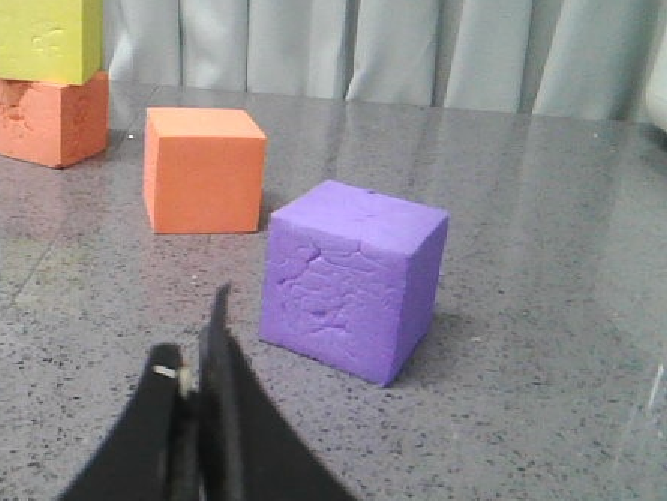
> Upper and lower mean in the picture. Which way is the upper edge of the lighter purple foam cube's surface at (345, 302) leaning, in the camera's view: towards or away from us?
towards
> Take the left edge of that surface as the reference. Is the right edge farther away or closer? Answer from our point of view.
closer
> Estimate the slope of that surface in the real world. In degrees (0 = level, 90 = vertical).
90°
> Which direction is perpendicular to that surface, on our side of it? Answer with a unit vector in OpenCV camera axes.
(-0.38, 0.34, -0.86)
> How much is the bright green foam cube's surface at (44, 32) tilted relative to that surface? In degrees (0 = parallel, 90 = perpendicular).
28°
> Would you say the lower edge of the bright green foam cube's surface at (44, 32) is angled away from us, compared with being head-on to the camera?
yes
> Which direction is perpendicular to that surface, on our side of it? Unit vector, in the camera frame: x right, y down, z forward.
(0.08, 0.45, -0.89)
